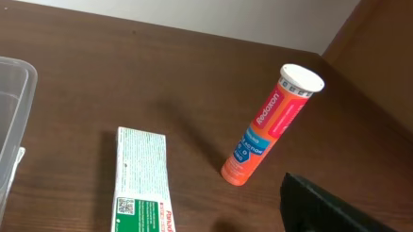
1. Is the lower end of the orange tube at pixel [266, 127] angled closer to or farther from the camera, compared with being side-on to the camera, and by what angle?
farther by 37 degrees
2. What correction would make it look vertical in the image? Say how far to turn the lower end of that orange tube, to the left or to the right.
turn it right by 36 degrees
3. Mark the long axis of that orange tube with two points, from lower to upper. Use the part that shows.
[227, 181] and [308, 69]
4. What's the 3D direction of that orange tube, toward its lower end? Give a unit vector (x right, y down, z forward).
(-0.36, 0.70, 0.62)
